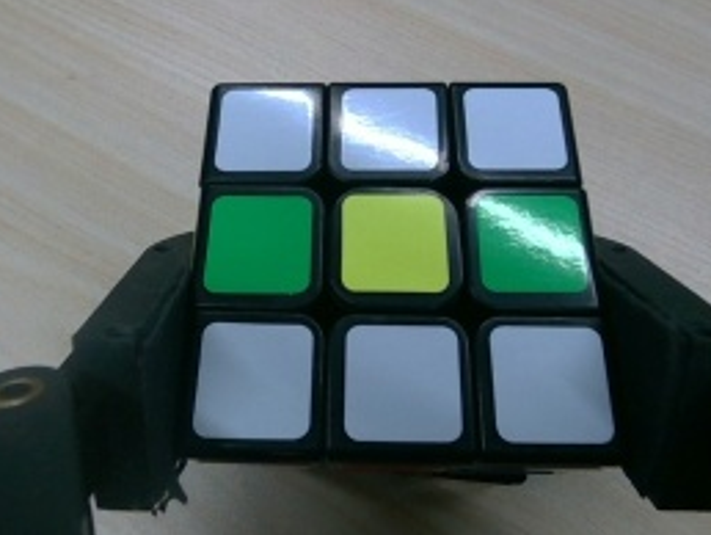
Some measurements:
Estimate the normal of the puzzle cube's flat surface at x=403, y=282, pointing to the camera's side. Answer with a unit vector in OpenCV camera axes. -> x=-0.01, y=-0.30, z=-0.95
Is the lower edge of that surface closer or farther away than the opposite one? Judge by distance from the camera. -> Closer.
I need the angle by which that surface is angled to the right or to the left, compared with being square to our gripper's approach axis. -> 4° left.
